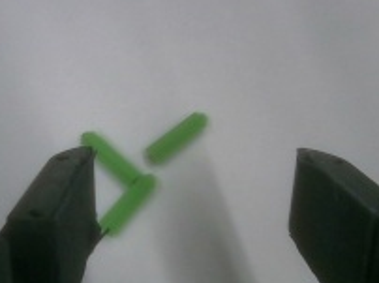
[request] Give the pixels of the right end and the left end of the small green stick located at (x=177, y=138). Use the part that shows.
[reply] (x=205, y=115) and (x=149, y=160)
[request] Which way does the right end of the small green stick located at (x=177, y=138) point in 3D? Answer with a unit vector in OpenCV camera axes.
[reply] (0.76, -0.62, 0.22)
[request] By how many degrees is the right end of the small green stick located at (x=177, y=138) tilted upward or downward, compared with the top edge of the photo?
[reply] 39 degrees upward
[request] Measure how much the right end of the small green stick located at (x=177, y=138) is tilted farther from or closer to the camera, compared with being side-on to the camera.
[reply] 12 degrees farther from the camera
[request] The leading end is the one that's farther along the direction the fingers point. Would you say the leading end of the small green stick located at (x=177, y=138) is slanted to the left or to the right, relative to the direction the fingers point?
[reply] to the right
